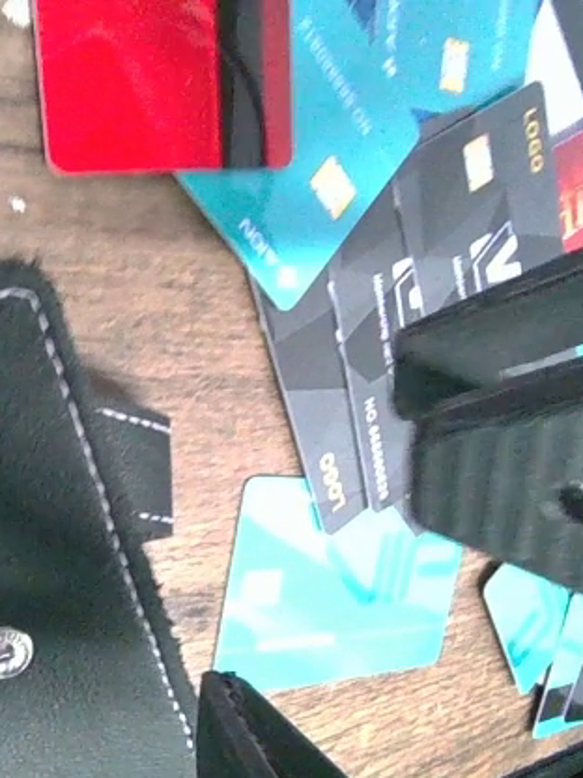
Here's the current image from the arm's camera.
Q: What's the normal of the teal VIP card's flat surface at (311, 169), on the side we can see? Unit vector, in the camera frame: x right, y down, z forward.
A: (0.67, 0.11, -0.73)
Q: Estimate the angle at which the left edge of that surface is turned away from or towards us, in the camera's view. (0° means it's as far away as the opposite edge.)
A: 44° towards us
